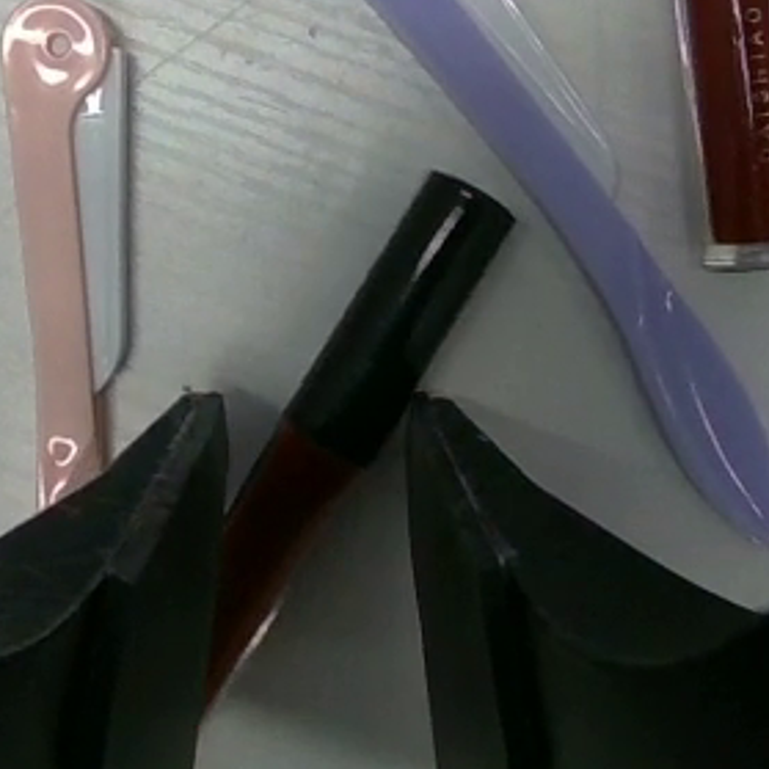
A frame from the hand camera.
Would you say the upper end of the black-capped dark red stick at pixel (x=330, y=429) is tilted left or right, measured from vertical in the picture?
Right
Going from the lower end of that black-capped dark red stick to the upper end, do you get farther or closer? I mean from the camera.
Closer
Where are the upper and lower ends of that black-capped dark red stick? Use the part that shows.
(x=469, y=184) and (x=183, y=689)
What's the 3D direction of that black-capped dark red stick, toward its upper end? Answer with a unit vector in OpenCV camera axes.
[0.49, -0.85, -0.19]
